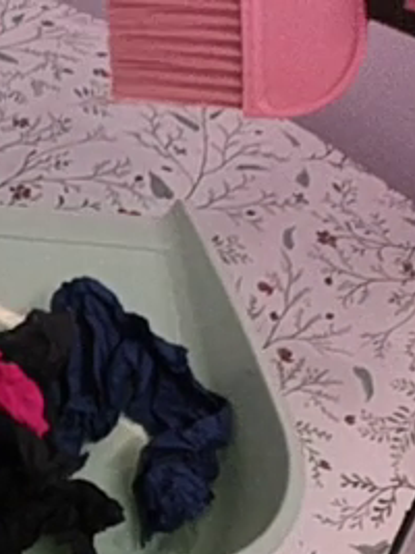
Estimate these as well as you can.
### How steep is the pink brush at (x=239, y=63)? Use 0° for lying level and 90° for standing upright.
23°

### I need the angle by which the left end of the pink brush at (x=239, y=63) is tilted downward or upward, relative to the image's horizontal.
Upward by 2°

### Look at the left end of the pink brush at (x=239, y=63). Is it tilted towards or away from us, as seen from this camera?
Away from us

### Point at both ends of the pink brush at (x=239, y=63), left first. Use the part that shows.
(x=110, y=63) and (x=369, y=71)

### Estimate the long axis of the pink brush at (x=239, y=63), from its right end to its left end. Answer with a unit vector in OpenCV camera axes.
[-0.97, -0.09, 0.21]

